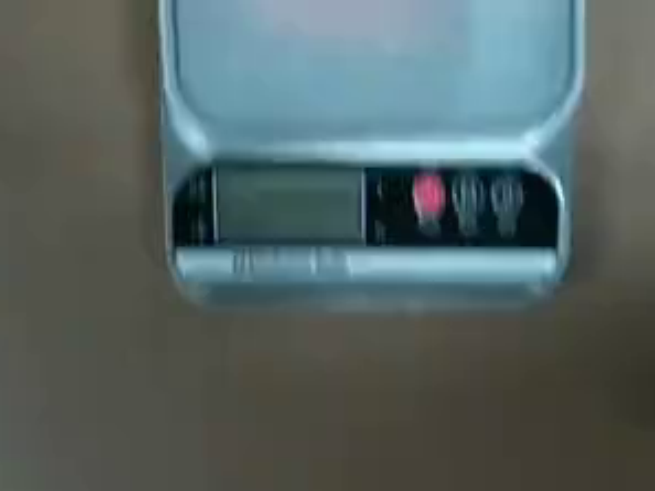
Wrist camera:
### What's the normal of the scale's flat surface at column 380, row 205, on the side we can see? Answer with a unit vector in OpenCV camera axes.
[0.09, -0.17, -0.98]

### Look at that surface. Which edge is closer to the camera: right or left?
the left edge

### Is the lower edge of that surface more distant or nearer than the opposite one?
nearer

